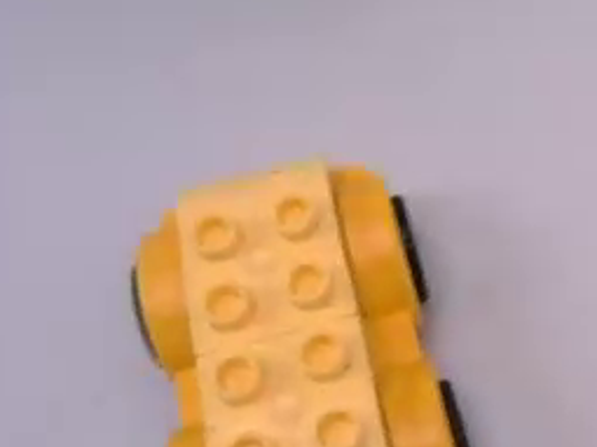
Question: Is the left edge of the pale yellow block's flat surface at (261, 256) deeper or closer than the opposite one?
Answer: deeper

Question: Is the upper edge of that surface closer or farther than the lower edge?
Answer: farther

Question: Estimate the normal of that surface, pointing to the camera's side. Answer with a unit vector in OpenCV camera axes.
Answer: (-0.21, -0.46, -0.86)

